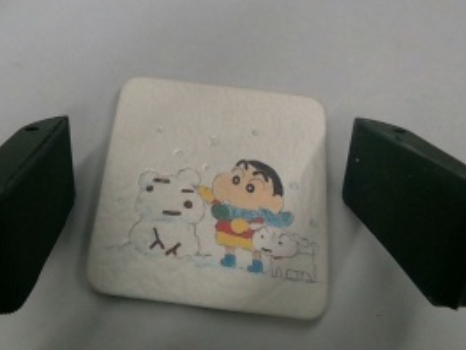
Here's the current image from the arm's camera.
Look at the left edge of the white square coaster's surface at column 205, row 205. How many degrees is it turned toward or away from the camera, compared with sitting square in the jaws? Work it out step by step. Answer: Normal (right, down, forward): (0.15, -0.24, -0.96)
Line between the fingertips: (0.99, -0.01, 0.12)
Result: toward the camera by 2°
